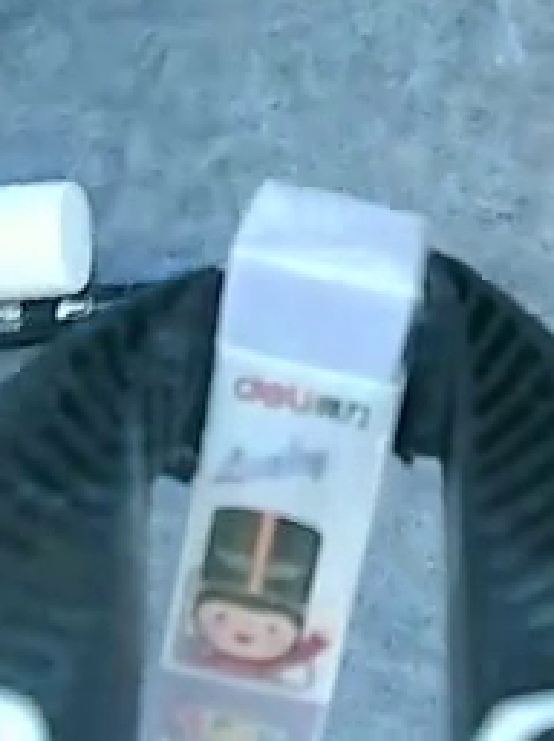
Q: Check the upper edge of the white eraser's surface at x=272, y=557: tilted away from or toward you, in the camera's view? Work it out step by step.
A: Normal (right, down, forward): x=-0.15, y=0.47, z=-0.87
Result: Toward me
